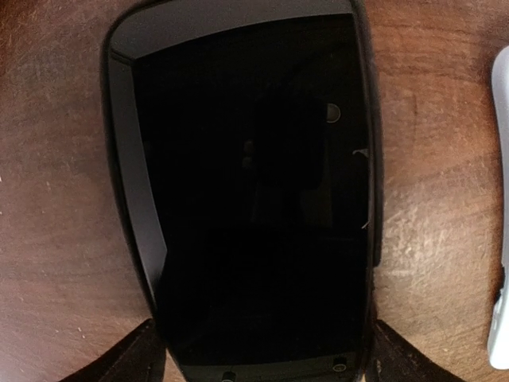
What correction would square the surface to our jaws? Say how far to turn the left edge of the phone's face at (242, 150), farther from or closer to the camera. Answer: Turn it 6 degrees closer to the camera
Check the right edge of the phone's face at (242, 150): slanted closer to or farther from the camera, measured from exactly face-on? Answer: Closer
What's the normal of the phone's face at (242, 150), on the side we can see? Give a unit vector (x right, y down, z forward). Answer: [-0.14, 0.23, -0.96]
